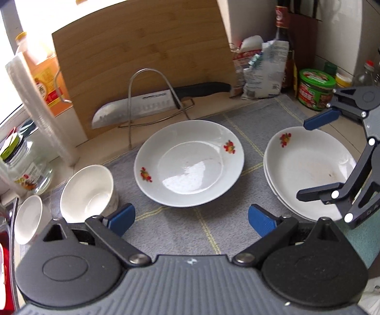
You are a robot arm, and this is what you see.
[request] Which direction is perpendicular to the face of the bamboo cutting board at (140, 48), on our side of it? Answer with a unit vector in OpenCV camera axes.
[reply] x=0.31, y=0.41, z=-0.86
